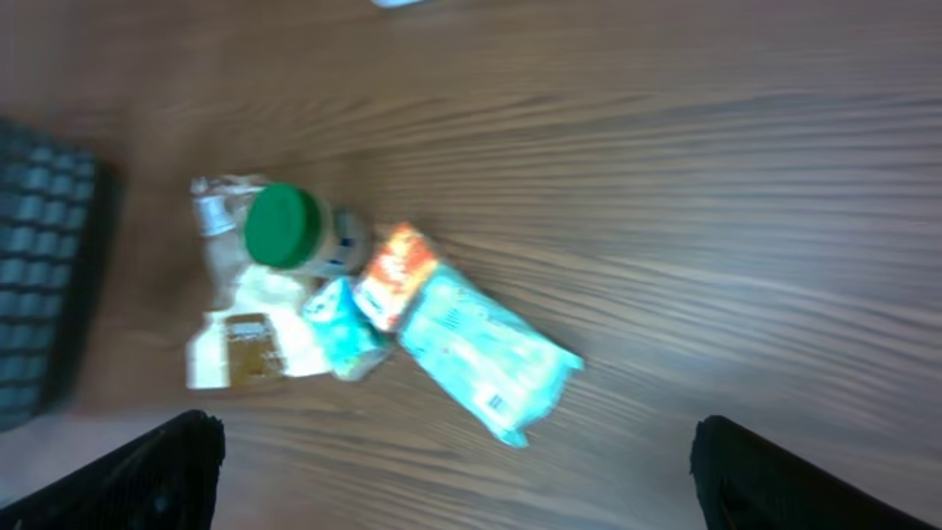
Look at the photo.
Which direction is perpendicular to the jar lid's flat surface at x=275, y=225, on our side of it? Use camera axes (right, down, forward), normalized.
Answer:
x=-0.42, y=-0.17, z=-0.89
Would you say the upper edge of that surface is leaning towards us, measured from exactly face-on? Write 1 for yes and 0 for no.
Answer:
0
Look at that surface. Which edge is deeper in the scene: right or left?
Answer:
left
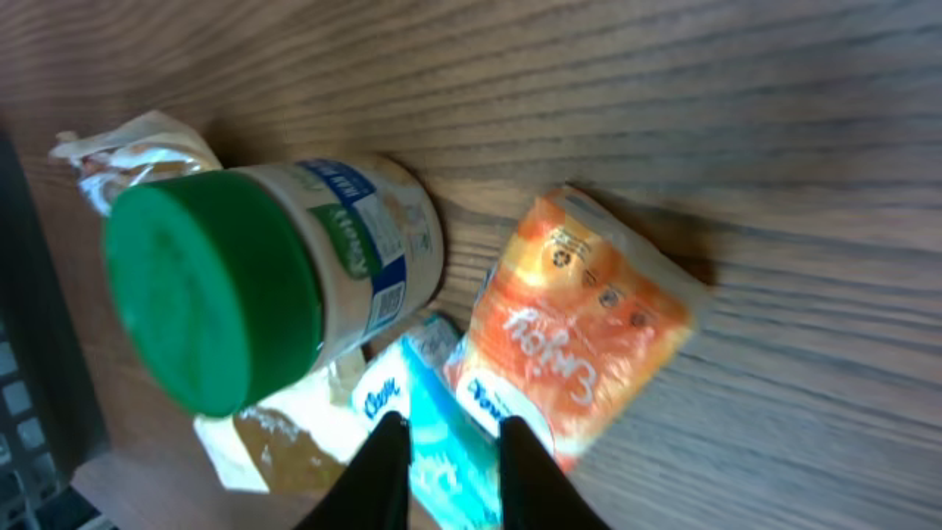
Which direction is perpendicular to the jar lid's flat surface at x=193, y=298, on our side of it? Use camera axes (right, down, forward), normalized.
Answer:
x=-0.51, y=0.27, z=-0.82
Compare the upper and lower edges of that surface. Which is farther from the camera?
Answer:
lower
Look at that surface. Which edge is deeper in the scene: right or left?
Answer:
left
